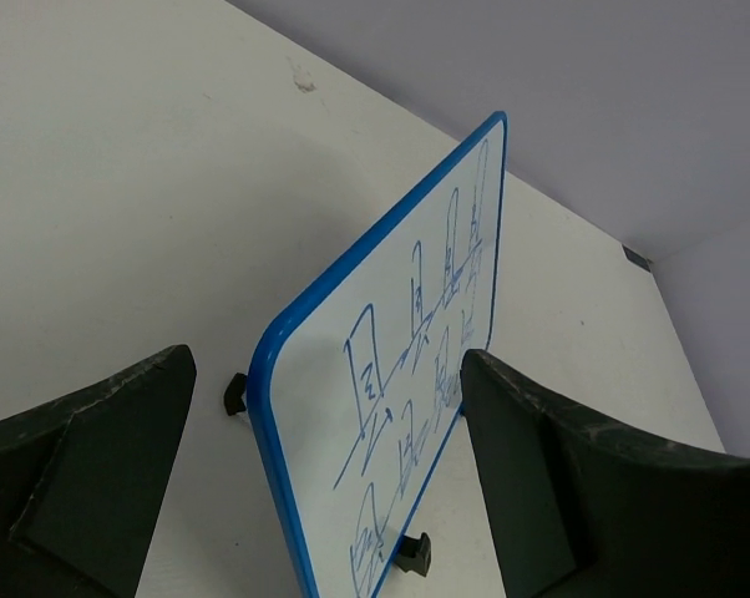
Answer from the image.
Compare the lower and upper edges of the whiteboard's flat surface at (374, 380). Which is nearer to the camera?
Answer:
the upper edge
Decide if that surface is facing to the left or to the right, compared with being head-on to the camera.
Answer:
to the right
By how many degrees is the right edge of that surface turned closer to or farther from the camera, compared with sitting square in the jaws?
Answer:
farther from the camera by 61°
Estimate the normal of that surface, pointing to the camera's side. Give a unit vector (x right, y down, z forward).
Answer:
(0.90, 0.18, -0.40)
